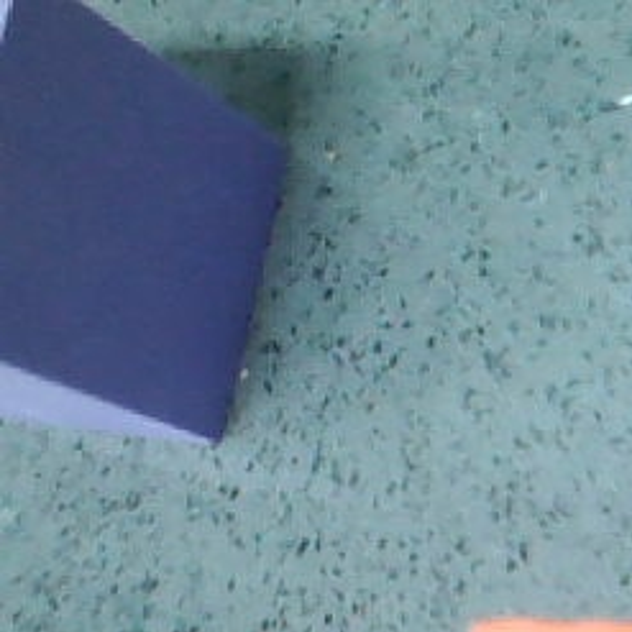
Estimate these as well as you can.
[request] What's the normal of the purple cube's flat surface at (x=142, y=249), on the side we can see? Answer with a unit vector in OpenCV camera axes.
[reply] [0.79, 0.05, -0.62]
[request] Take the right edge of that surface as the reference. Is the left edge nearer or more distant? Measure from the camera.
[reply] Nearer.
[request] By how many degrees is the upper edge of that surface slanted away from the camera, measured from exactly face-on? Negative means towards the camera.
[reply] -2
